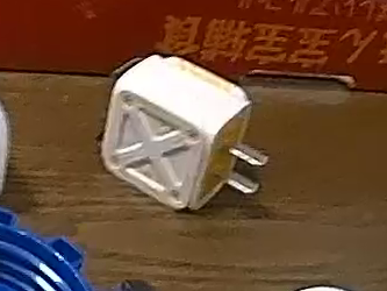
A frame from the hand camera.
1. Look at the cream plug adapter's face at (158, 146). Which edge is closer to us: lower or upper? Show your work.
Normal (right, down, forward): x=-0.50, y=0.41, z=-0.76
Result: The upper edge
